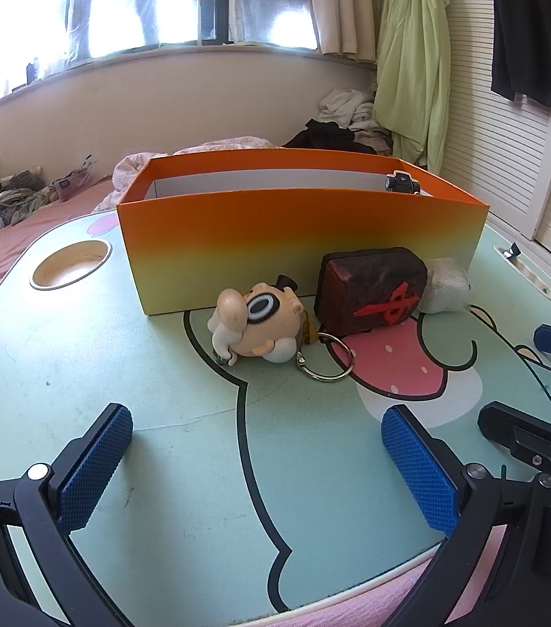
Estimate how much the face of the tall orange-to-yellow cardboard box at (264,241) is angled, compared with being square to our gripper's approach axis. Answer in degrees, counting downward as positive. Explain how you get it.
Normal (right, down, forward): (0.25, 0.65, -0.72)
Fingers: (-0.08, -0.23, 0.97)
Result: 28

